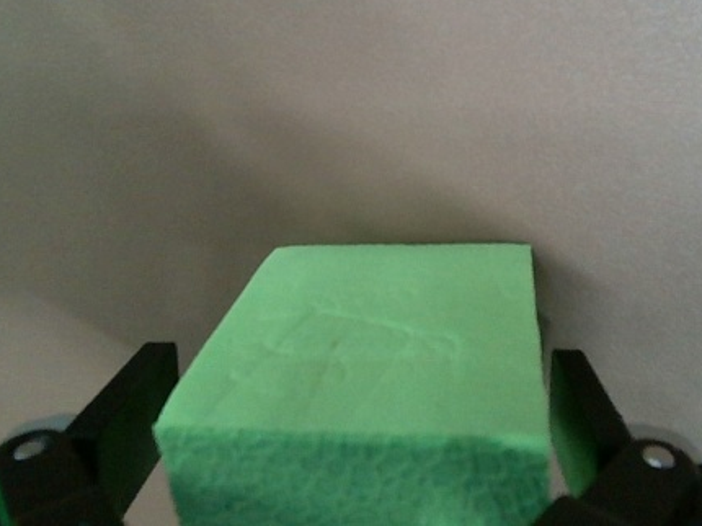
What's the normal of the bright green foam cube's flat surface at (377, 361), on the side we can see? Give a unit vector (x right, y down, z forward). [-0.11, -0.85, -0.51]
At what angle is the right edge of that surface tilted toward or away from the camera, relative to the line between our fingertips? 3° toward
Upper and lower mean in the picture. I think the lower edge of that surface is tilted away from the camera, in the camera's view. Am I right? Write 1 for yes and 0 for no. 0
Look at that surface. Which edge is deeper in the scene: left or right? Left
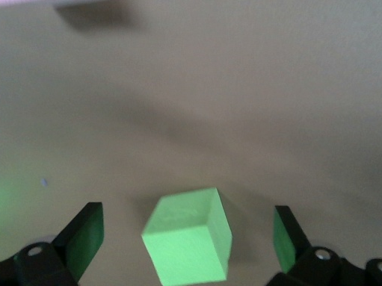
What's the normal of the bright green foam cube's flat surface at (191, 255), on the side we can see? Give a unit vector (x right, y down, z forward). [-0.16, 0.35, -0.92]
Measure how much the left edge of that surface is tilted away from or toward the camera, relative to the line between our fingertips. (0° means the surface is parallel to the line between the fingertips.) 6° away
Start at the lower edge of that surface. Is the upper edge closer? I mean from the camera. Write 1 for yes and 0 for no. 1
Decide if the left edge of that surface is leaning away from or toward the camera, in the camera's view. Away
